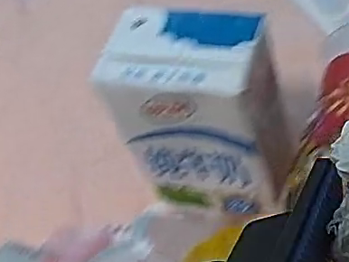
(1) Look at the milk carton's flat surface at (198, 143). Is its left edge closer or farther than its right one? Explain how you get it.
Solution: Normal (right, down, forward): [-0.29, 0.81, -0.52]
Result: Farther
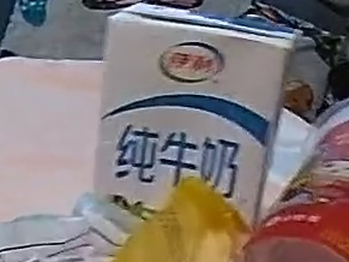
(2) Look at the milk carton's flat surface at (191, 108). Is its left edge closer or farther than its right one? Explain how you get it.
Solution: Normal (right, down, forward): [-0.21, 0.30, -0.93]
Result: Farther
